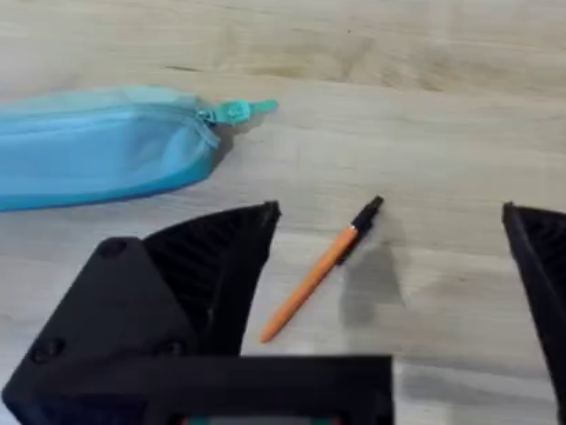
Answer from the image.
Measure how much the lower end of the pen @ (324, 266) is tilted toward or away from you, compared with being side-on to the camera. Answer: away by 7°
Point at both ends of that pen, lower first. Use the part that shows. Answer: (261, 341) and (382, 198)
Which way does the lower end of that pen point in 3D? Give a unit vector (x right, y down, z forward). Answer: (-0.65, 0.76, 0.09)
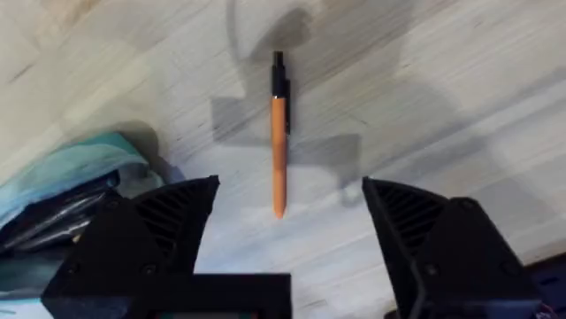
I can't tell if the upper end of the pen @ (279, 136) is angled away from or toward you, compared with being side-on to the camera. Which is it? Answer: toward
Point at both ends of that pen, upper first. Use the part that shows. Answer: (280, 51) and (279, 218)
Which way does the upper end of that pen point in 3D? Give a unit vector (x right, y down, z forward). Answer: (0.01, -0.89, -0.46)
